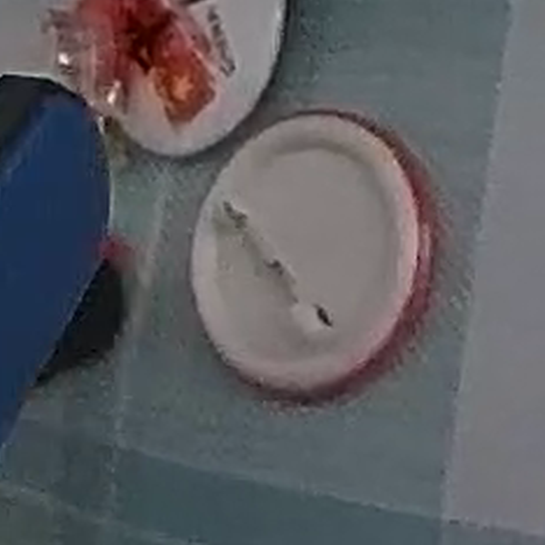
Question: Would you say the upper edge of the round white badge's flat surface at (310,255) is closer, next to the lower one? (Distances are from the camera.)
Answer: no

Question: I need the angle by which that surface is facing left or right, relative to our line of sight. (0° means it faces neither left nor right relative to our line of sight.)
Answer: left by 36 degrees

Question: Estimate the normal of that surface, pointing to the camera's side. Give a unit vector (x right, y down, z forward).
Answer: [-0.59, -0.21, -0.78]

